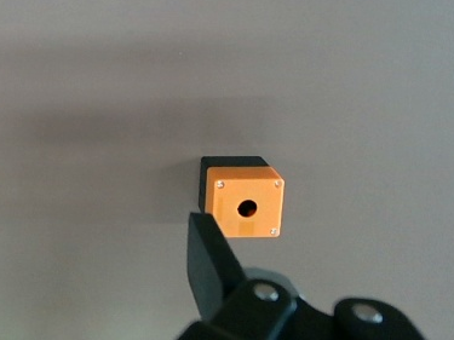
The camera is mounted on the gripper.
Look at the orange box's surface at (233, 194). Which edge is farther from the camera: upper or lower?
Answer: lower
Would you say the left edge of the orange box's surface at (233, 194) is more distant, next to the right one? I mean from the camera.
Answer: no
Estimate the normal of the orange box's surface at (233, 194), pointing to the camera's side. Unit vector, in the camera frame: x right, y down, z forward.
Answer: (0.26, 0.44, -0.86)
